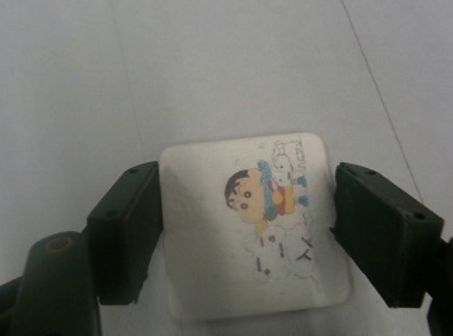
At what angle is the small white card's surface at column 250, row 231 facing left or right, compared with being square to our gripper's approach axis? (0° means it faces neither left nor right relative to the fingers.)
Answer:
left by 3 degrees
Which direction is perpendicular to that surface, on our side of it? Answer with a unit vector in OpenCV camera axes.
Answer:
(-0.02, -0.18, -0.98)
